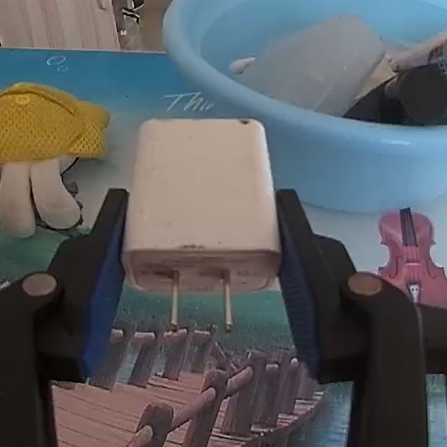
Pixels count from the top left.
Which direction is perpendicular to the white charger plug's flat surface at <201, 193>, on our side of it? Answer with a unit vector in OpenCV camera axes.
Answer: [0.00, -0.49, -0.87]
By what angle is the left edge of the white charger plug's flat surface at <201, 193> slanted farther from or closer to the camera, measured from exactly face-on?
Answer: Farther by 3 degrees.
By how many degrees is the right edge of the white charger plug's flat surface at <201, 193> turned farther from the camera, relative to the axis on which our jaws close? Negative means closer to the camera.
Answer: -3
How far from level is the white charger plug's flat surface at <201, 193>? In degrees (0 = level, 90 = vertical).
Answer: 10 degrees.
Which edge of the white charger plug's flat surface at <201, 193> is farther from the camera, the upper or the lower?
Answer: Upper.
